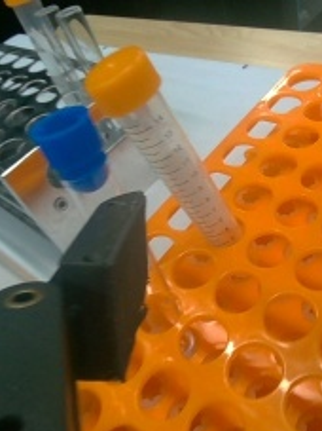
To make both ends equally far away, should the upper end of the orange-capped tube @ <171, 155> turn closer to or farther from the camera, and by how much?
turn it farther from the camera by 38 deg

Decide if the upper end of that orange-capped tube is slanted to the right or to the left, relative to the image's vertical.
left

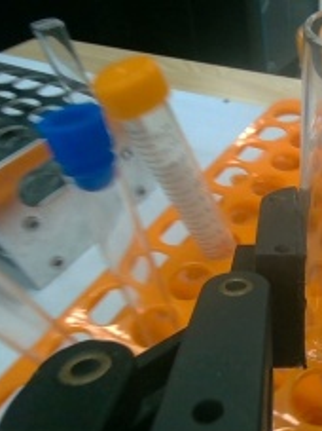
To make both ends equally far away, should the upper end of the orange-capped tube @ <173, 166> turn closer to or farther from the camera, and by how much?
turn it farther from the camera by 37 deg

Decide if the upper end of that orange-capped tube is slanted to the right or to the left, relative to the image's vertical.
left

